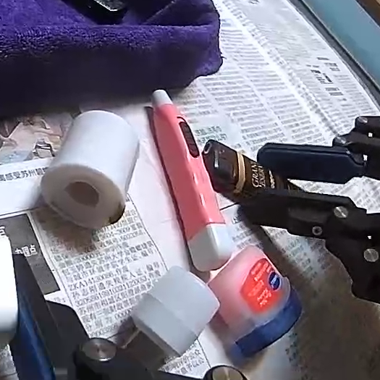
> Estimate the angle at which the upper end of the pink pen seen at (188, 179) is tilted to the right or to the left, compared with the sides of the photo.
18° left
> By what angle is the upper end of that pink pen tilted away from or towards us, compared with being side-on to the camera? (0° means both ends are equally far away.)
31° away
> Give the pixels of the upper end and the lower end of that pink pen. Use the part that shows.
(155, 90) and (214, 269)
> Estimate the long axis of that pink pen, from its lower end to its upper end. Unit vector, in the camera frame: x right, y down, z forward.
(-0.29, -0.83, 0.47)
